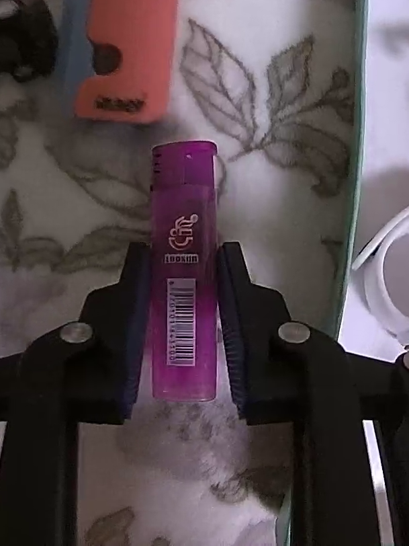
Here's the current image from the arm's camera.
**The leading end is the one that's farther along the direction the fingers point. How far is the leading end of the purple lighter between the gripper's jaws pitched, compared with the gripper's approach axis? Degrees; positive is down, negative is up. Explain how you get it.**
Ends: upper x=182, y=141; lower x=184, y=401
Axis, lower to upper (right, down, forward): [-0.02, -1.00, 0.00]
Fingers: [-0.06, -0.54, 0.84]
Result: -58

